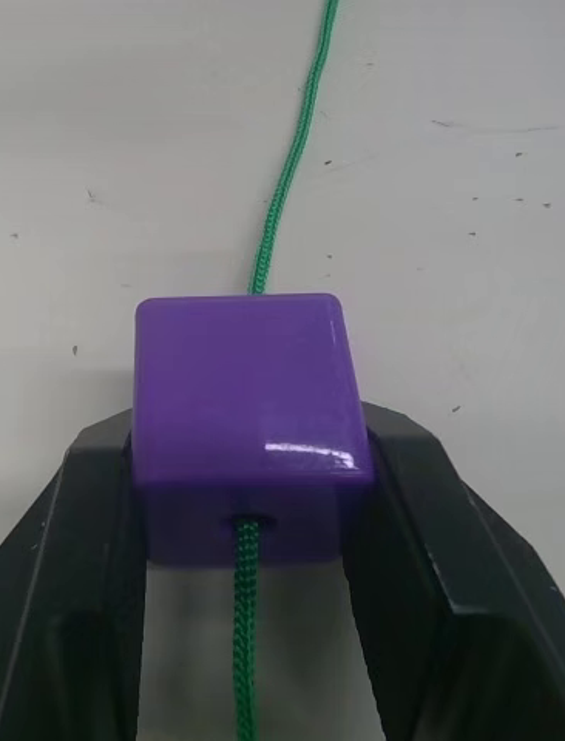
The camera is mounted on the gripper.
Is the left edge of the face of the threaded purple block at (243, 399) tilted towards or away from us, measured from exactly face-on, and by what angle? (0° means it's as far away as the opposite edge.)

towards us by 2°

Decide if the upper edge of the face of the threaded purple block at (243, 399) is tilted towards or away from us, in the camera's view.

away from us

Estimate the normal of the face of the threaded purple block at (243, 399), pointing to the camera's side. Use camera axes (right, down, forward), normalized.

x=0.08, y=-0.55, z=-0.83

